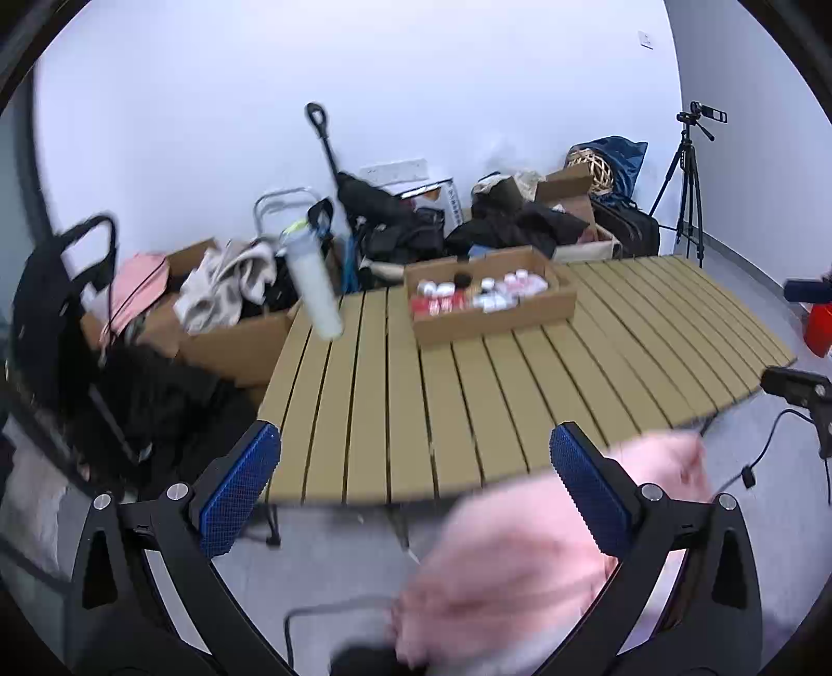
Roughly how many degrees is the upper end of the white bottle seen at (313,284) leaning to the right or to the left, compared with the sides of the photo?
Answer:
19° to the left
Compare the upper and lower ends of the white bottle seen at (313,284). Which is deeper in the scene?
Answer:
the lower end
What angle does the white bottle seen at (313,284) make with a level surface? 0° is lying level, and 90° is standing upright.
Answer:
90°
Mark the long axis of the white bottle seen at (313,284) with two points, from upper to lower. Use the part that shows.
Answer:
(295,229) and (333,339)
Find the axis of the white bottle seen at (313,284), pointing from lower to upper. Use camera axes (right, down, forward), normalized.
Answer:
[-0.14, -0.78, -0.61]
